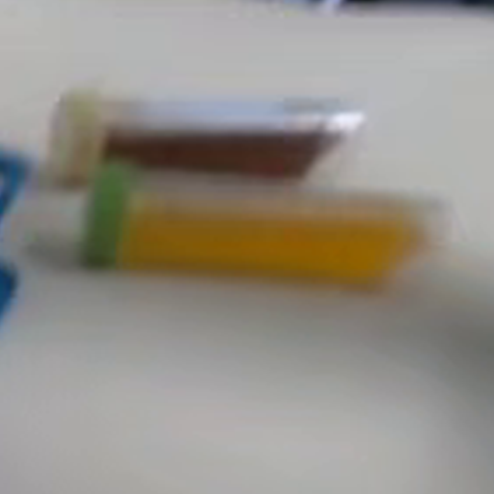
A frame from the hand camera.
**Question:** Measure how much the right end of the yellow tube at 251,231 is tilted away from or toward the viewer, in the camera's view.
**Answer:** Away by 12 deg.

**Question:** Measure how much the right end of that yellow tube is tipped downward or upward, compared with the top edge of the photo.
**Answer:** Down by 4 deg.

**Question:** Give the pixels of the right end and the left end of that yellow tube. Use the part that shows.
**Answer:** 428,244 and 86,219

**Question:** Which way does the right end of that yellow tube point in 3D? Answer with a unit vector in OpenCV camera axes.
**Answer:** x=0.97, y=0.12, z=0.21

